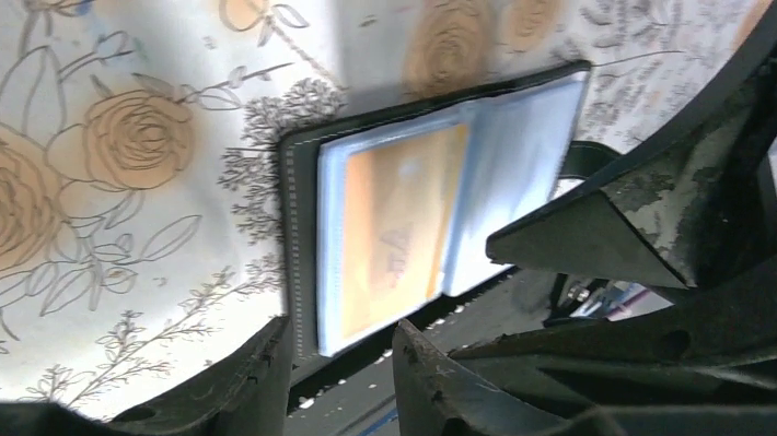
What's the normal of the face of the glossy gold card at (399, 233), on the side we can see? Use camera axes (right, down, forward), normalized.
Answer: x=0.63, y=0.46, z=-0.63
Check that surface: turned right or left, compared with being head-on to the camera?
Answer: Right.
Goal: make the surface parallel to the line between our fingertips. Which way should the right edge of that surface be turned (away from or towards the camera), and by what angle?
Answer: Turn it towards the camera by 35°.
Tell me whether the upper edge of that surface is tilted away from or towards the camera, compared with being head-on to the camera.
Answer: Towards the camera.
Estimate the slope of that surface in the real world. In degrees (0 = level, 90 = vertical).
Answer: 1°.
